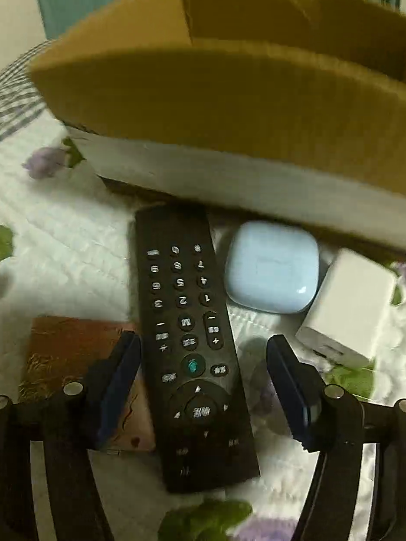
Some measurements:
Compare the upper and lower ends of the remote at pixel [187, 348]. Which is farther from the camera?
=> The upper end.
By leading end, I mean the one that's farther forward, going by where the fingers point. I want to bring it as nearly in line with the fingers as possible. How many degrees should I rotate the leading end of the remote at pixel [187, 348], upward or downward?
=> Turn it downward by 50°.
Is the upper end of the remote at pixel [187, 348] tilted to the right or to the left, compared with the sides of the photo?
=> To the left.
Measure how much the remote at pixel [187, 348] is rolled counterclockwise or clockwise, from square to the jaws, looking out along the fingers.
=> Counterclockwise by 14°.
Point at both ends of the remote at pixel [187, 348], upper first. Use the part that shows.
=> [165, 203] and [216, 490]
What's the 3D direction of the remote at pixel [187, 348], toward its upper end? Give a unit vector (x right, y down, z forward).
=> x=-0.18, y=-0.89, z=0.41
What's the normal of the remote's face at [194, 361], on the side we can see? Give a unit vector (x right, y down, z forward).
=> x=0.03, y=-0.43, z=-0.90
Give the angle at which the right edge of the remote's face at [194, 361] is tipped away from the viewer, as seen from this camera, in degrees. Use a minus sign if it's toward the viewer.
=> 0
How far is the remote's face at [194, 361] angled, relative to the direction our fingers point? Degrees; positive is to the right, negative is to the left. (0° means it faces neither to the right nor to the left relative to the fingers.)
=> 2
